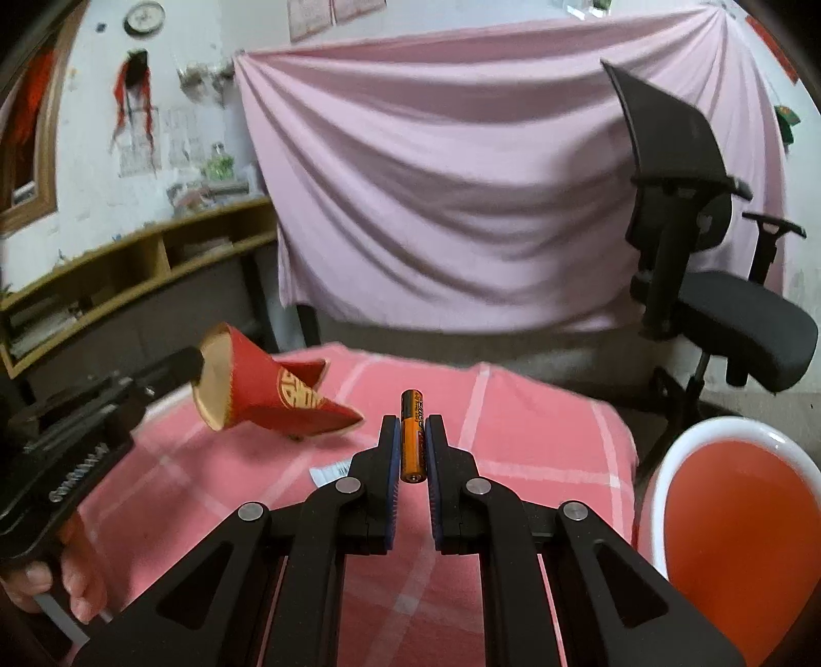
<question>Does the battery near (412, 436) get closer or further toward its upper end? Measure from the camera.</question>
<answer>Further</answer>
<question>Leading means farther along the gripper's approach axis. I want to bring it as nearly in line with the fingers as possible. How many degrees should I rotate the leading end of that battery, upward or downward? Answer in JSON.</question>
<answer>{"turn": "down", "degrees": 22}</answer>
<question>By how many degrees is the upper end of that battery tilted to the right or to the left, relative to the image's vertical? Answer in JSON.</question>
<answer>{"direction": "left", "degrees": 1}</answer>
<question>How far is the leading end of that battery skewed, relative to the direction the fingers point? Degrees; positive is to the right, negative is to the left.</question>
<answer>0</answer>
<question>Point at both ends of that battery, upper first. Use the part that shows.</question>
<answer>(411, 389) and (413, 483)</answer>
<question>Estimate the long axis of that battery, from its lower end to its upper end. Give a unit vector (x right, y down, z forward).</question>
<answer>[-0.01, -0.58, 0.82]</answer>
